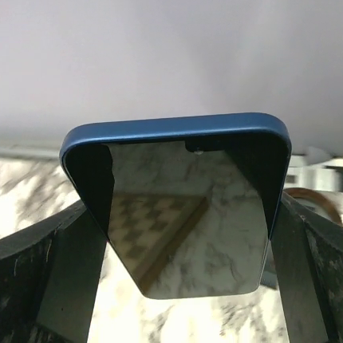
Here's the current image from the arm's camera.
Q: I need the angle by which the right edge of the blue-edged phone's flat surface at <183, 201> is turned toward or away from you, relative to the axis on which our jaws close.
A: Away from me by 2°.
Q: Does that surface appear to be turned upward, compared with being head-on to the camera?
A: No.
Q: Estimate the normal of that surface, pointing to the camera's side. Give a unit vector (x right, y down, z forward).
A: [-0.02, 0.76, -0.66]
